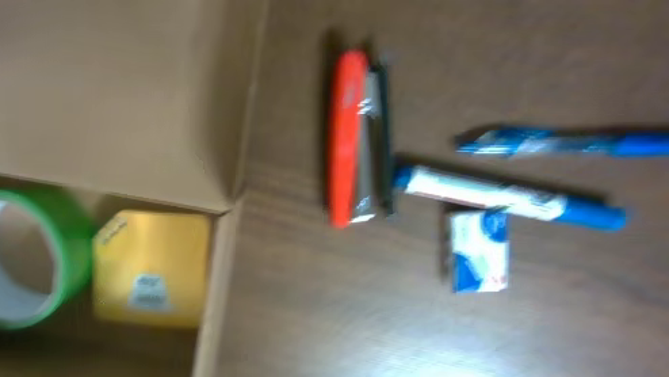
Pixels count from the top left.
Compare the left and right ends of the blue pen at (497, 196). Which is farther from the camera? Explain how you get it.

Ends: right (625, 222); left (394, 174)
Axis, left to right (right, down, forward): [0.97, 0.21, 0.15]
Result: Right

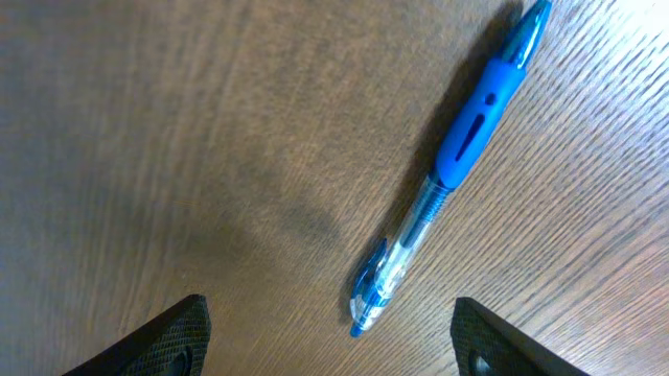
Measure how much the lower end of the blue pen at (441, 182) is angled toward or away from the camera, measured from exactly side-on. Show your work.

Ends: lower (347, 332); upper (552, 2)
Axis, upper to lower (right, down, forward): [-0.33, 0.79, 0.52]
Result: Away by 29 degrees

